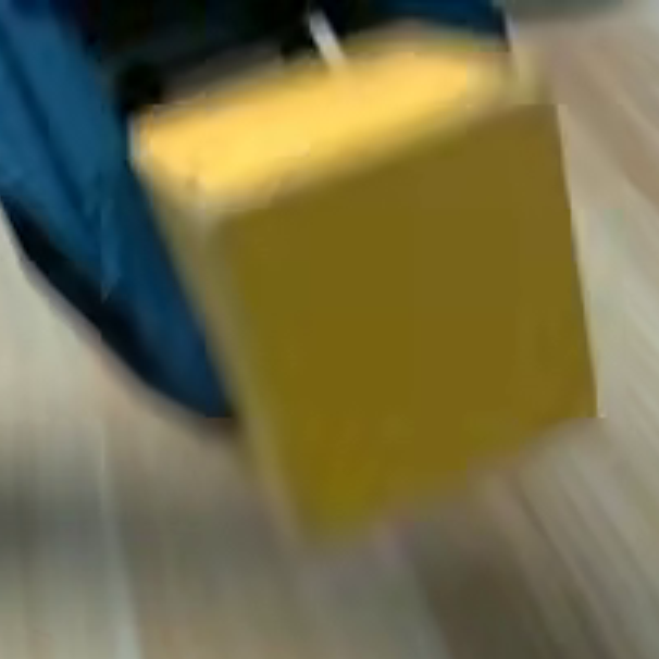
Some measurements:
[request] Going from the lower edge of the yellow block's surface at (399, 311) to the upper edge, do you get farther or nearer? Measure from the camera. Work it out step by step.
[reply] Normal (right, down, forward): (0.30, 0.24, -0.92)
Result: Nearer
